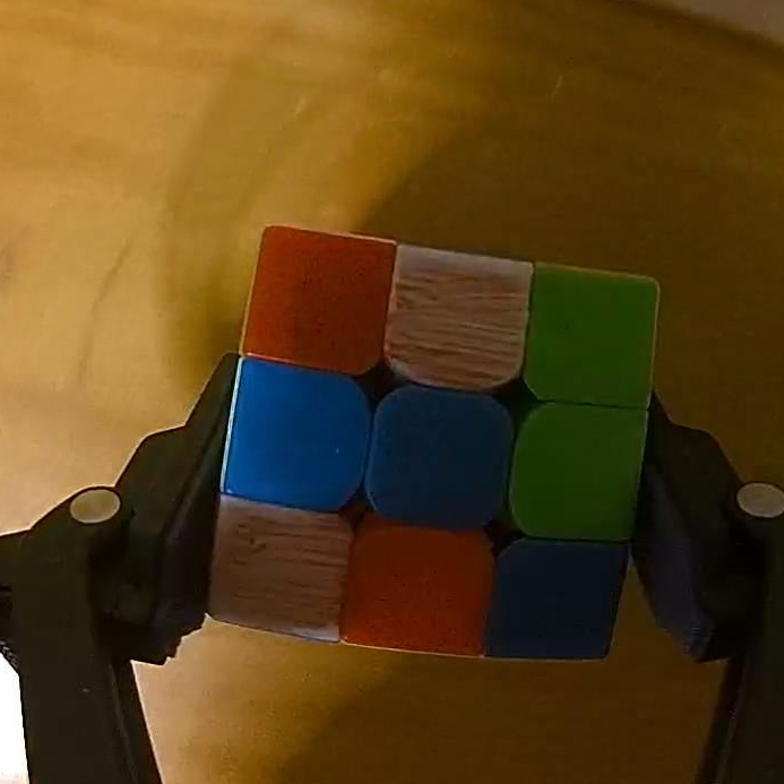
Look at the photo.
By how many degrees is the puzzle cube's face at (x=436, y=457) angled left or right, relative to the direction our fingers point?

4° right.

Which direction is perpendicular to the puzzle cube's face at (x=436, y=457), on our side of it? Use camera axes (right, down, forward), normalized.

x=0.04, y=0.00, z=-1.00

